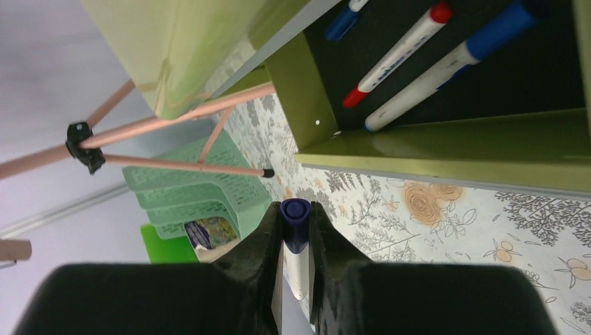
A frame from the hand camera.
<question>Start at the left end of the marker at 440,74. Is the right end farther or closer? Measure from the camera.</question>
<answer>closer</answer>
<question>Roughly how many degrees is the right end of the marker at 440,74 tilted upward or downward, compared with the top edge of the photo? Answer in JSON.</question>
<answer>{"direction": "up", "degrees": 36}</answer>
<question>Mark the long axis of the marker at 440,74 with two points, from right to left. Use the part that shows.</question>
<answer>540,1 and 365,128</answer>
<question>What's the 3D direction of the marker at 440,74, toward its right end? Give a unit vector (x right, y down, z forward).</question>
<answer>(0.29, -0.25, -0.93)</answer>
